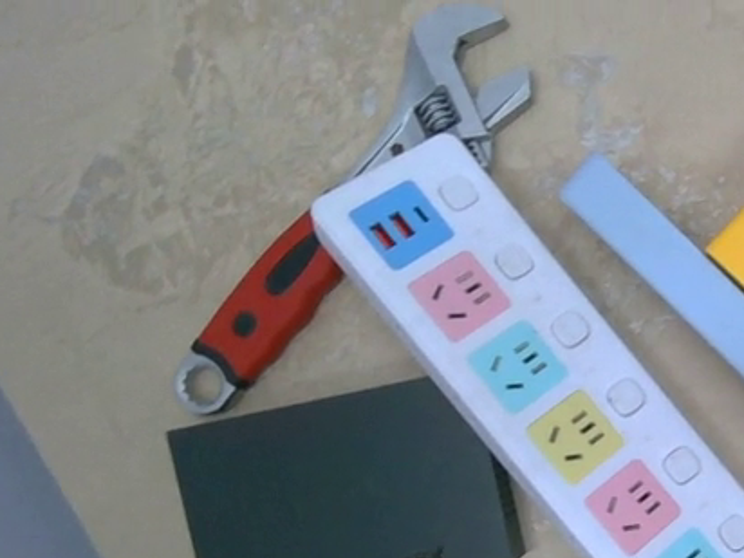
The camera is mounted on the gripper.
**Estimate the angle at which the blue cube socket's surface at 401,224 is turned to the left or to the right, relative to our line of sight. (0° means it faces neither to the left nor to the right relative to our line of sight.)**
1 deg to the left

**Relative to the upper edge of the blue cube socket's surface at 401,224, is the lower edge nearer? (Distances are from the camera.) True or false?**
true

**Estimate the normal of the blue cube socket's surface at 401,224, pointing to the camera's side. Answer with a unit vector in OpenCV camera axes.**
x=-0.05, y=-0.38, z=-0.92

